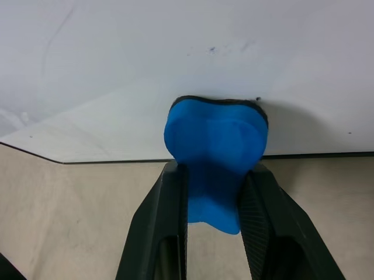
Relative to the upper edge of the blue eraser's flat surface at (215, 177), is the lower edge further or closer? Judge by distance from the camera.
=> further
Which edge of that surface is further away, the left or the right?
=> left
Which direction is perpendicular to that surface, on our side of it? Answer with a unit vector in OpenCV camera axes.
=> x=-0.25, y=0.55, z=-0.80
